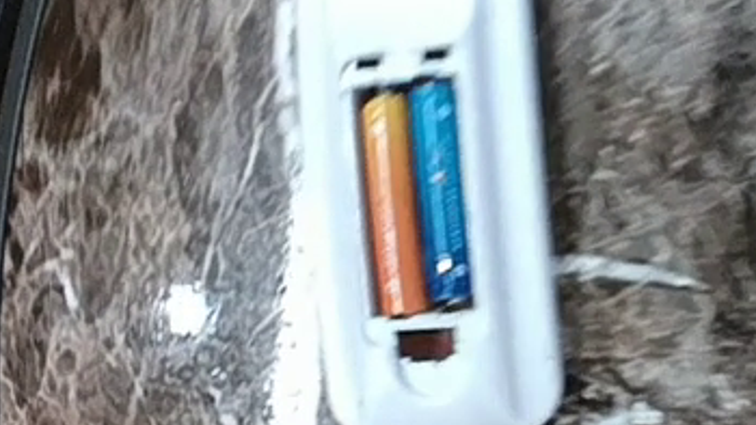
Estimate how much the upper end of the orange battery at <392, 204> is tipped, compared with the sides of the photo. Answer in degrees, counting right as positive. -5
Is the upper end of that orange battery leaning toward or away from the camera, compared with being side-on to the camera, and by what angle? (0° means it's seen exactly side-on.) Away by 2 deg.
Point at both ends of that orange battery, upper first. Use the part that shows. <383, 93> and <403, 315>
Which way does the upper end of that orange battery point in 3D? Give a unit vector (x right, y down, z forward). x=-0.10, y=-1.00, z=0.03
